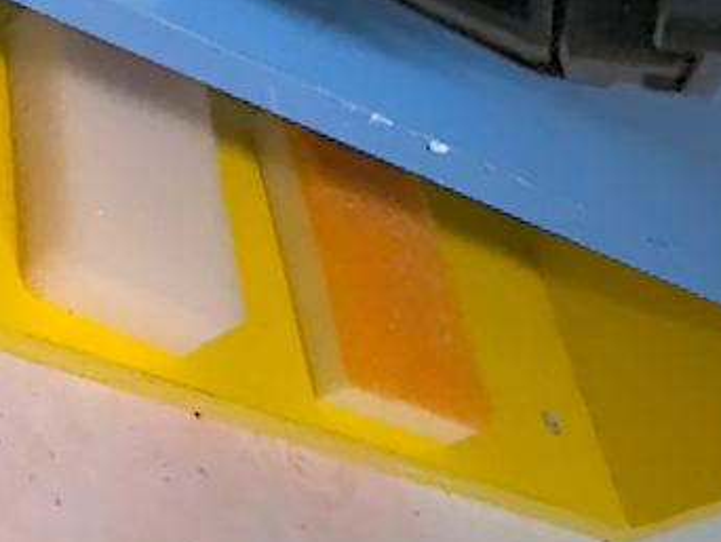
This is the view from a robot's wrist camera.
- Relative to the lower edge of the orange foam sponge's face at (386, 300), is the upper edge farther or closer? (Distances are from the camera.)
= farther
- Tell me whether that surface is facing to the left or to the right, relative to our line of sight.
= to the right
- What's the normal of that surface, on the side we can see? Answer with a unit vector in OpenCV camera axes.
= x=0.70, y=-0.41, z=-0.58
